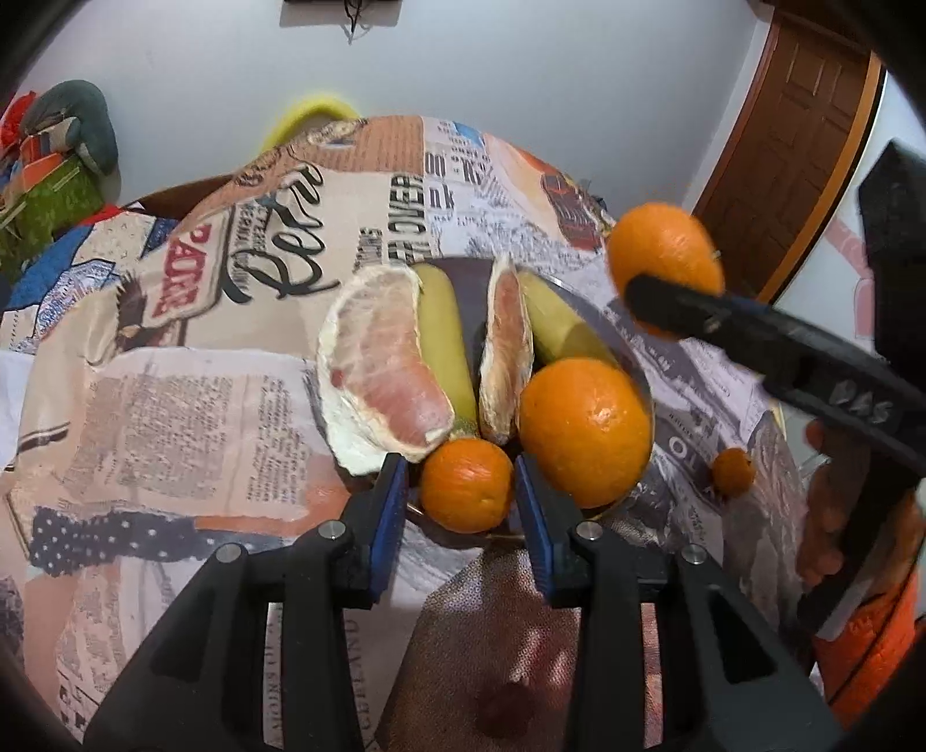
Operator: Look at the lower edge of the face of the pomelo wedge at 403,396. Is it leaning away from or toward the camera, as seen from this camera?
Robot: Toward.
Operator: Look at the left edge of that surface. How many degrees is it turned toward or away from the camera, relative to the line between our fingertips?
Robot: Away by 2 degrees.
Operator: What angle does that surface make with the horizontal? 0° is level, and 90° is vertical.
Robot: 15 degrees.
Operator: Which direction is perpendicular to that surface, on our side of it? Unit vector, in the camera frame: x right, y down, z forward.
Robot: x=-0.02, y=-0.52, z=-0.85
